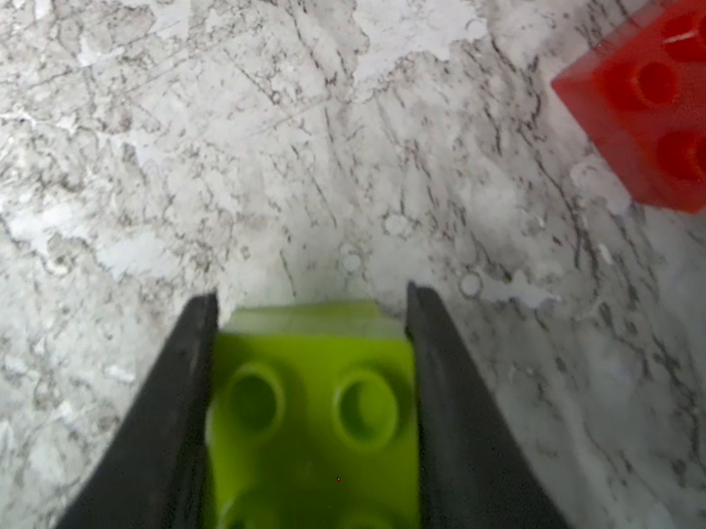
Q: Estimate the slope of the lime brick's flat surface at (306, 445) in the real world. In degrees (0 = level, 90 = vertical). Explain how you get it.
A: Normal (right, down, forward): (0.05, 0.12, -0.99)
Up: (0.09, 0.19, -0.98)
Result: 5°
